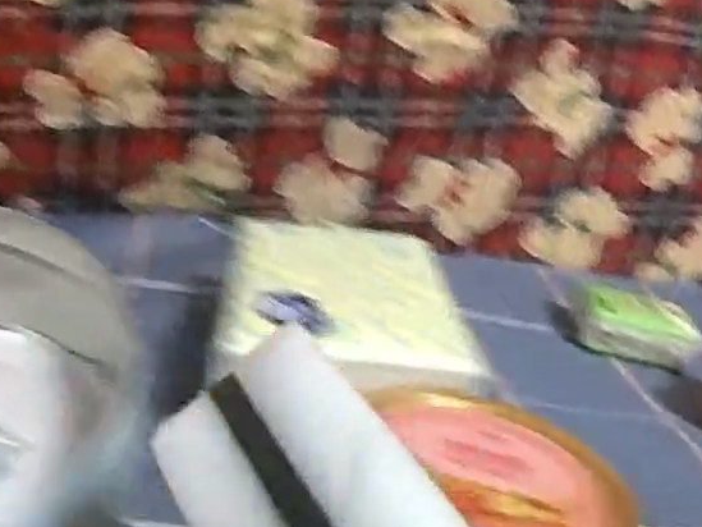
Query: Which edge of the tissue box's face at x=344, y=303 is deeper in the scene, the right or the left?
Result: Right
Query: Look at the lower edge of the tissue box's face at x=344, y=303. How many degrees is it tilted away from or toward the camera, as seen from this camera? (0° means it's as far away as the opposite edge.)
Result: 64° toward
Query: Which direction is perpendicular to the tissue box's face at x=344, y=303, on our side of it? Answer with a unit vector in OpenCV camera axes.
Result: [0.16, -0.91, -0.39]
